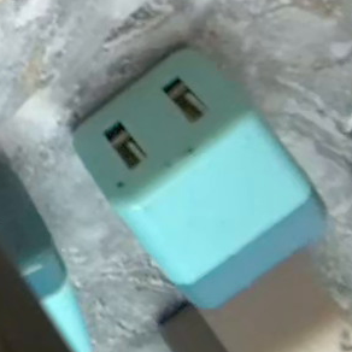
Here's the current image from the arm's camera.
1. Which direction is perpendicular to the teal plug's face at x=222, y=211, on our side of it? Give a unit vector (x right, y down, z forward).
[0.47, 0.62, -0.63]
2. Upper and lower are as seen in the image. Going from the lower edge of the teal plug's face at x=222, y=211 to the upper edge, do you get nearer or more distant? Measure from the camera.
nearer
